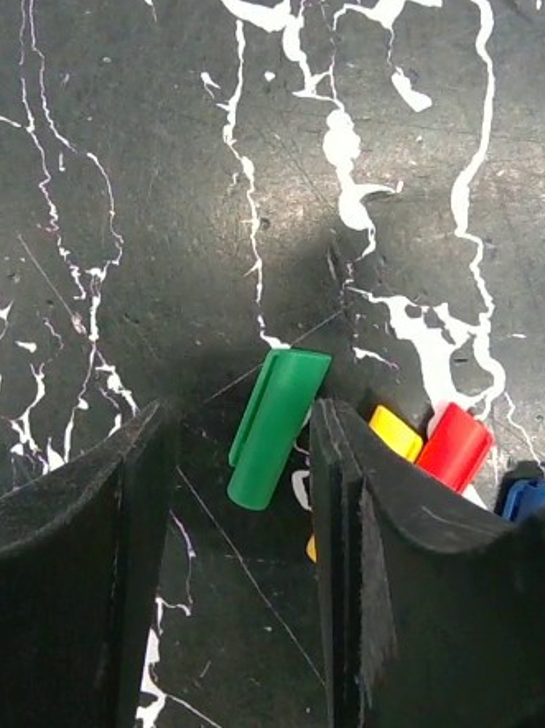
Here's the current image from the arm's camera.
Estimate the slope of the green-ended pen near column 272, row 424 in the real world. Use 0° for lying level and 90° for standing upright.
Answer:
1 degree
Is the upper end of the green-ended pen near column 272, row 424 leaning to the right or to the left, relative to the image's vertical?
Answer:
Right
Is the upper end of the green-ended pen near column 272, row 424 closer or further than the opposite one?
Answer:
Closer
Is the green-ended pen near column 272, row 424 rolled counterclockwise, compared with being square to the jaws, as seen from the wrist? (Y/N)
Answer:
N
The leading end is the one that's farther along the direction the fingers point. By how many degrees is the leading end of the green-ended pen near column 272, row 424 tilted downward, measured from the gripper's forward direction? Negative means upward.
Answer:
-49
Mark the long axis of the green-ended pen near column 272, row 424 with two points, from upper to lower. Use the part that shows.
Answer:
column 303, row 345 and column 240, row 506
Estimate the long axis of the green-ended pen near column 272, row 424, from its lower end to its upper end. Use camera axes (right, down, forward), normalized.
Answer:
[0.35, -0.92, -0.18]
